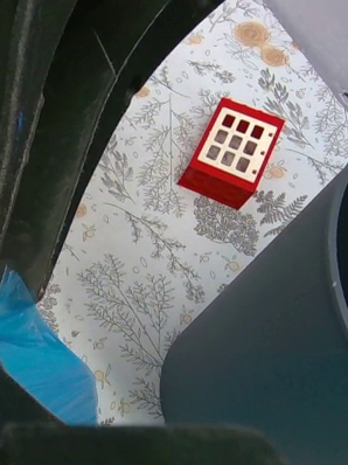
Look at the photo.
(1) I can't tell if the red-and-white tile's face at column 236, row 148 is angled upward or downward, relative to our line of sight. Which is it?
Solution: Up
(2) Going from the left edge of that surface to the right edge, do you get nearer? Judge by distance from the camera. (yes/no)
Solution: No
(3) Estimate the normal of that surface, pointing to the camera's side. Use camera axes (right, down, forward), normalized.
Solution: [0.31, -0.47, -0.83]
